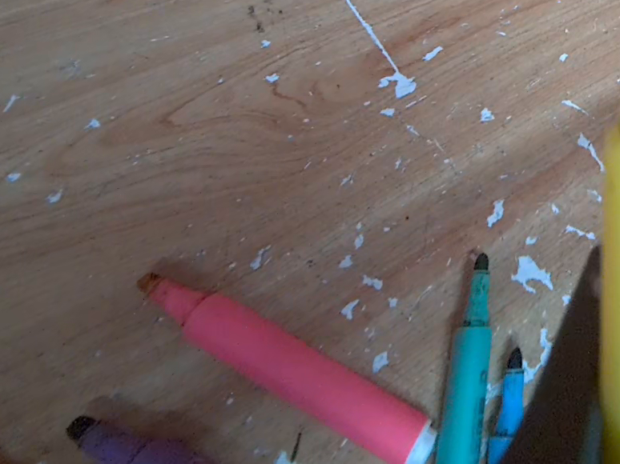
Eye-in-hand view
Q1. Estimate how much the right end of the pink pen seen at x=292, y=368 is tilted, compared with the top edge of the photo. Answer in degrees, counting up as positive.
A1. -31

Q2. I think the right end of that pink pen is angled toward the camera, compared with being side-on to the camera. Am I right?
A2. Yes

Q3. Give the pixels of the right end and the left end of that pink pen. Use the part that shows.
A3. x=430, y=452 and x=142, y=277

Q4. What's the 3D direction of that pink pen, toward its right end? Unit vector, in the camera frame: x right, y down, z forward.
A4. x=0.79, y=0.53, z=-0.31

